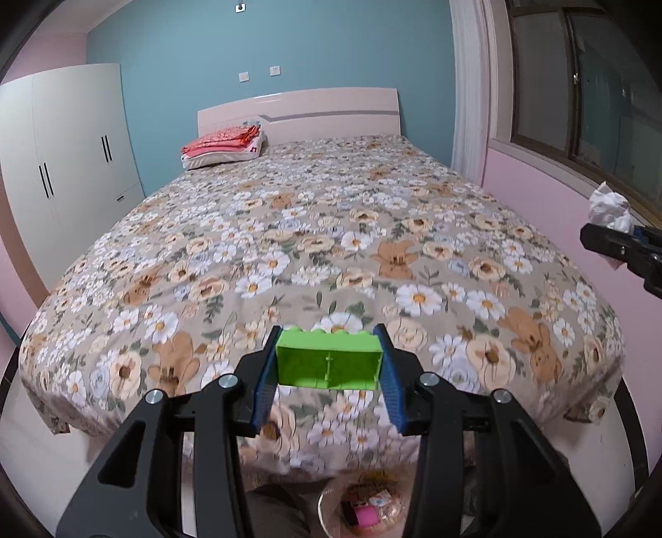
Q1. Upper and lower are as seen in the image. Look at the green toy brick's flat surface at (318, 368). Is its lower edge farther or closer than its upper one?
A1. Farther

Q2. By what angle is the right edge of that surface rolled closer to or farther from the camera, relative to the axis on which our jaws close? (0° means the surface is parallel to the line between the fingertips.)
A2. Closer to the camera by 3 degrees

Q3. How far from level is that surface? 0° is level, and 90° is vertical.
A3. 67 degrees

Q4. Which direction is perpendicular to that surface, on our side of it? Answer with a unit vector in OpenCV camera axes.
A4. x=-0.02, y=0.22, z=-0.97

